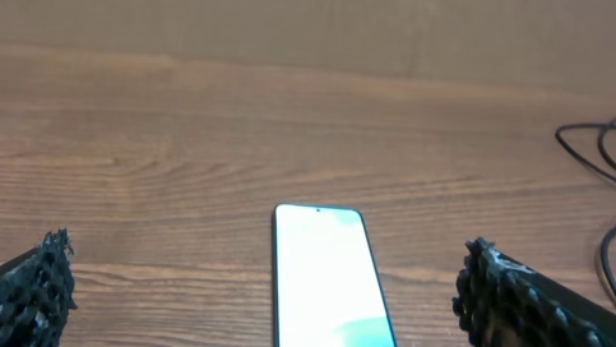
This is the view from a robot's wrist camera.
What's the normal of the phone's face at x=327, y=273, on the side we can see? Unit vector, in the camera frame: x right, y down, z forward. x=0.17, y=-0.78, z=-0.60
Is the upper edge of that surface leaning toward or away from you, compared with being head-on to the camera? Away.
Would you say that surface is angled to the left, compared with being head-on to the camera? No.
